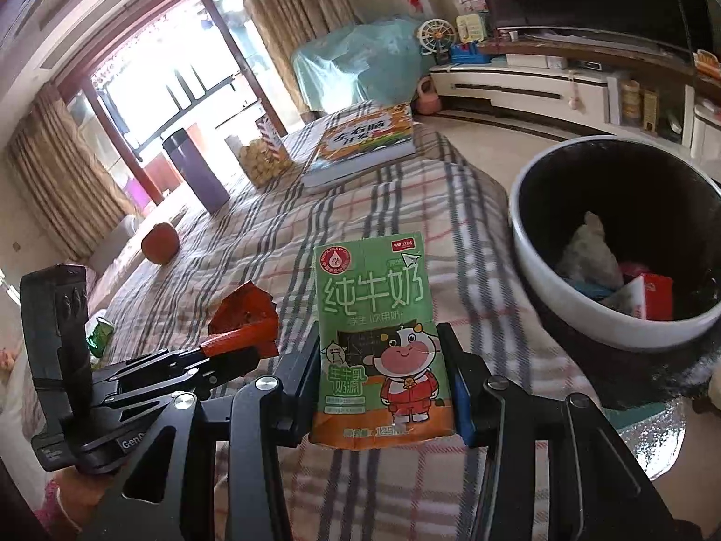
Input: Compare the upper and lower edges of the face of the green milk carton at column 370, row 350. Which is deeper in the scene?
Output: upper
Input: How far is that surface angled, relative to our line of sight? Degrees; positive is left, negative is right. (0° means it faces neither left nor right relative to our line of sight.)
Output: 11
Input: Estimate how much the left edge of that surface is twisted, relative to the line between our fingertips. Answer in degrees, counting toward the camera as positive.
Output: -9
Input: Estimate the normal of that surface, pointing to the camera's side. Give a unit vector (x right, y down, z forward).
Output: x=-0.21, y=-0.52, z=-0.83
